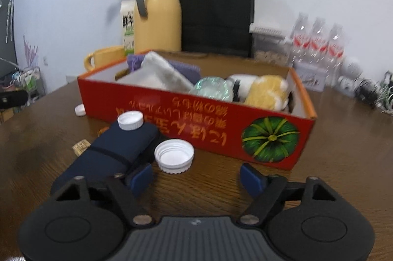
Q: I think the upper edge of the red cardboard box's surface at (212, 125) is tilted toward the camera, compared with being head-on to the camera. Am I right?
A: yes
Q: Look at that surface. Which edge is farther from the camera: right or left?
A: the left edge
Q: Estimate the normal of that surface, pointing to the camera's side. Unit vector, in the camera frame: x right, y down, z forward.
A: x=-0.36, y=0.55, z=-0.75
